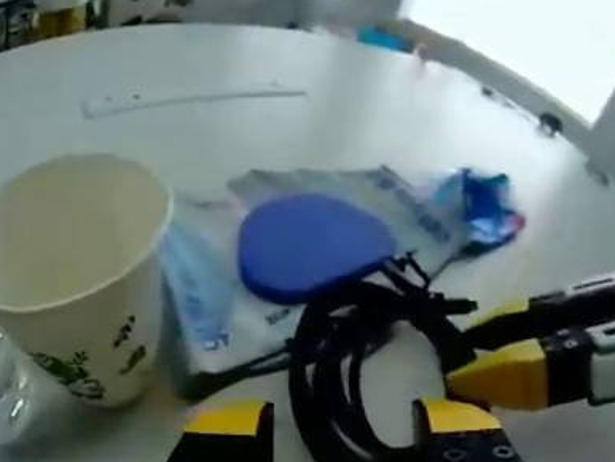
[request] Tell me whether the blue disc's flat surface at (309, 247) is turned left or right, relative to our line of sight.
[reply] Right.
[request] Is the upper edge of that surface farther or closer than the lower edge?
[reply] Farther.
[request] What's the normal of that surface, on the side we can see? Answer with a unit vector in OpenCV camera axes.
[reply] (0.28, -0.71, -0.64)
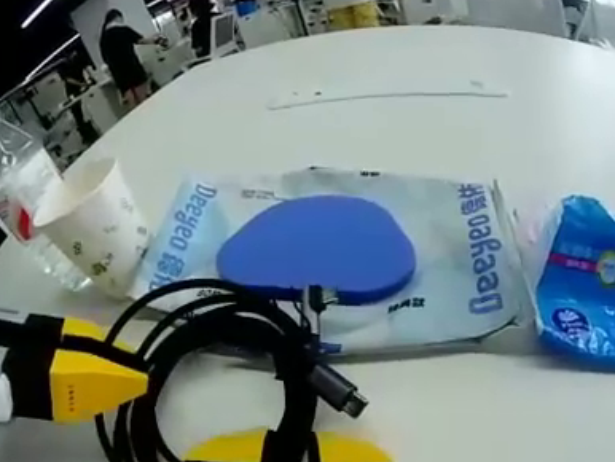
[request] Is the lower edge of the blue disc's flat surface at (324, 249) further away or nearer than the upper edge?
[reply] Nearer.
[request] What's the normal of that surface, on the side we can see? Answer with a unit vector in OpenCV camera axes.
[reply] (-0.22, -0.70, -0.68)
